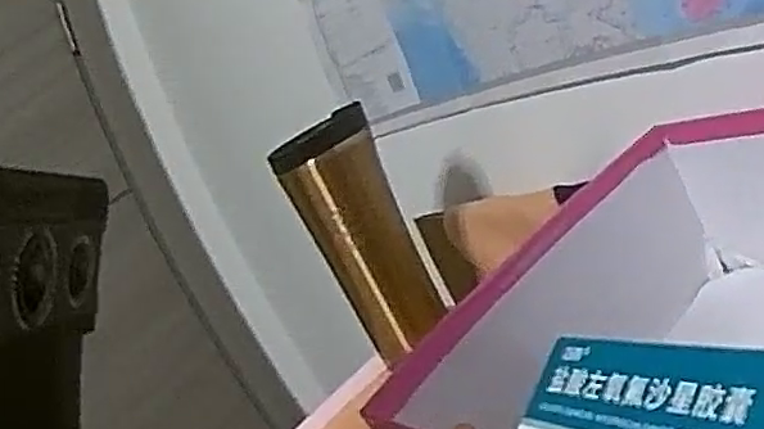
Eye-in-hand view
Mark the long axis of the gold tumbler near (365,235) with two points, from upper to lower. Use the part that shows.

(315,120) and (421,349)

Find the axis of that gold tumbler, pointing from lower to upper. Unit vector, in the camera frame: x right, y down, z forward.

[-0.42, -0.87, -0.26]

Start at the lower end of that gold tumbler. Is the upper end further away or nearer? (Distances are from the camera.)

nearer

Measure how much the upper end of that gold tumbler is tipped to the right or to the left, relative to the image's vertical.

to the left by 25°

